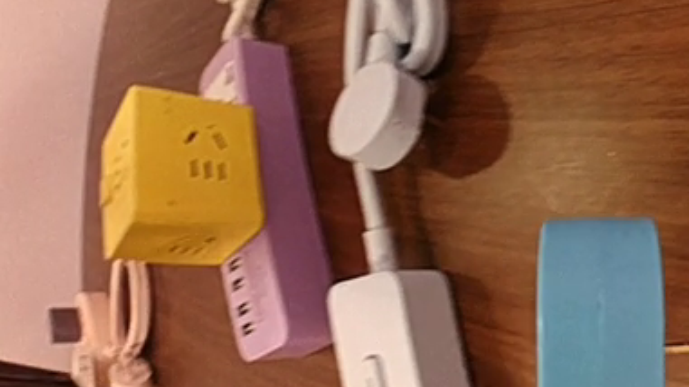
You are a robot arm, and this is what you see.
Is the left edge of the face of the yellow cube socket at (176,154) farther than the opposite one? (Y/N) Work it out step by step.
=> Normal (right, down, forward): (0.53, -0.38, -0.76)
Result: N
